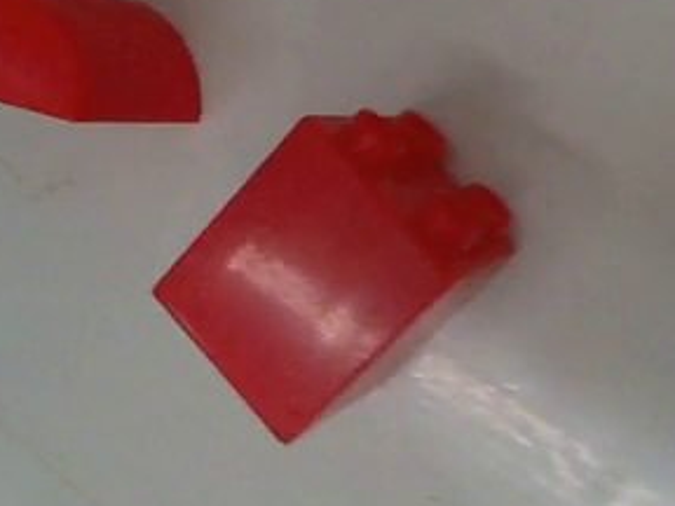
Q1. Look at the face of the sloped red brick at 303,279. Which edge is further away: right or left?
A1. The left edge.

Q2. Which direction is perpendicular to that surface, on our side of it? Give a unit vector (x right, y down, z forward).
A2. (-0.46, 0.13, -0.88)

